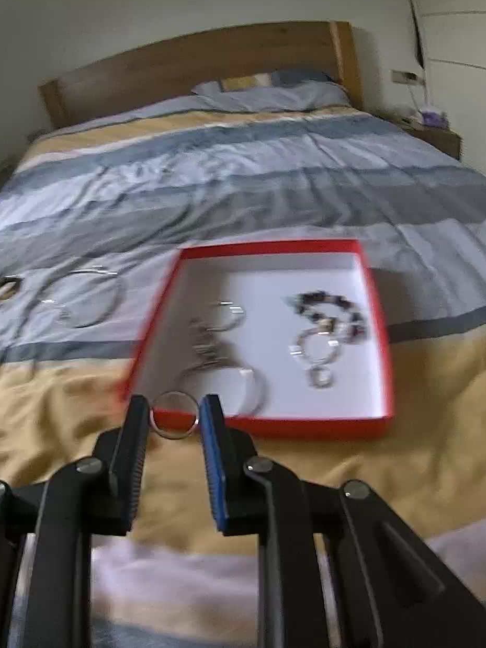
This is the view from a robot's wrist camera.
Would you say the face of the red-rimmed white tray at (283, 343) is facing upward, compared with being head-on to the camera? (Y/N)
Y

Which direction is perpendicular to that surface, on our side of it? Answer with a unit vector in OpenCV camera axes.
x=-0.12, y=-0.66, z=-0.74

